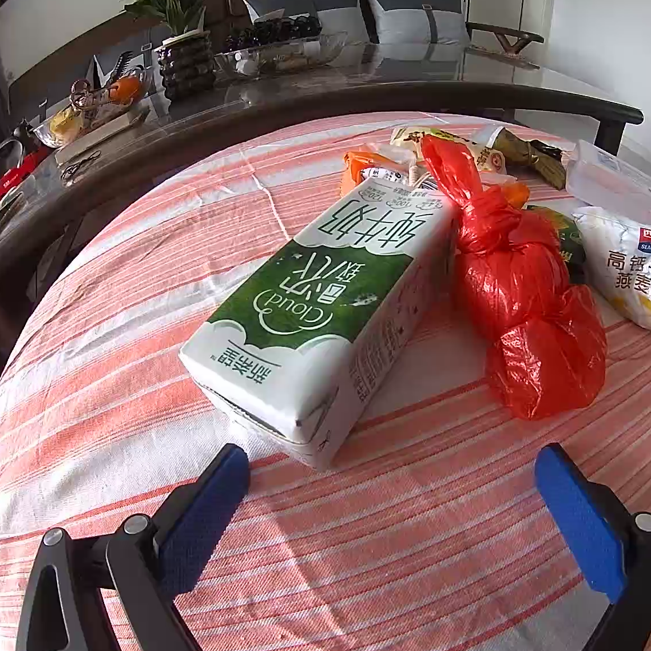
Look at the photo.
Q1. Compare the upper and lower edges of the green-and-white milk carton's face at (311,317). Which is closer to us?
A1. lower

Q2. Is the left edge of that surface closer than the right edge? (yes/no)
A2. no

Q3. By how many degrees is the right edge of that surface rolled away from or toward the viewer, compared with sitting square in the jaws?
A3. toward by 3 degrees

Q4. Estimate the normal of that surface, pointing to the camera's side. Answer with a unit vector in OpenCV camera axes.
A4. (-0.18, -0.68, -0.71)

